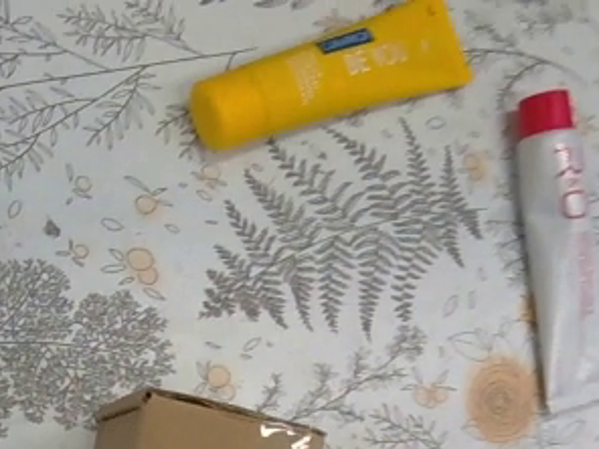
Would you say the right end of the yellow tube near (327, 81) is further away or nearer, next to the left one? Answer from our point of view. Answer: further away
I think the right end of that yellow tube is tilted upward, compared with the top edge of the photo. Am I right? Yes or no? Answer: yes
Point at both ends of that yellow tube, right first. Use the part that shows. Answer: (466, 41) and (193, 121)
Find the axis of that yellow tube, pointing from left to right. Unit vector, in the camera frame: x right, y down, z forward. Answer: [0.78, -0.30, 0.56]
